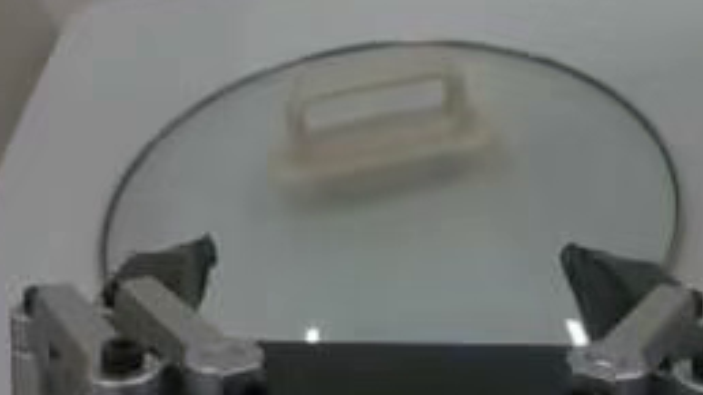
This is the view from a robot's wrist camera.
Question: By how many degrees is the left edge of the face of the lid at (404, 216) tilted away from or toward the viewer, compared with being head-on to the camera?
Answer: Away by 7 deg

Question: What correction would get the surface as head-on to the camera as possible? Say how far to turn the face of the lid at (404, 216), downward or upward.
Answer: Turn it down by 48 deg

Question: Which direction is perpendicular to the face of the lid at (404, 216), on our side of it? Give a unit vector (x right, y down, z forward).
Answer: (-0.12, -0.75, -0.65)

